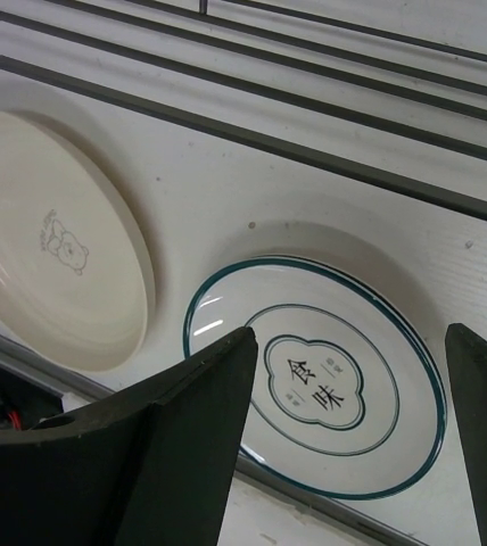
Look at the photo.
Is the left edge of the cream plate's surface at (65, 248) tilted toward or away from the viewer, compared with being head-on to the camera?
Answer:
away
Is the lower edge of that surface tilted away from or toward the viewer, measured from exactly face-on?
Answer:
away
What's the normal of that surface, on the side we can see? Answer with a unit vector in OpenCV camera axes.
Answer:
x=-0.56, y=0.37, z=-0.74
